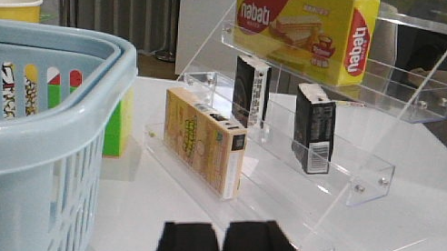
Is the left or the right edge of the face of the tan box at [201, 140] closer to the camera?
the right edge
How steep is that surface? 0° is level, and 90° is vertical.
90 degrees
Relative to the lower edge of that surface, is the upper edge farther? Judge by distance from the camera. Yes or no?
no
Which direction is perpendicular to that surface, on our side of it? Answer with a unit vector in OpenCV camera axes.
x=-0.84, y=0.10, z=-0.53
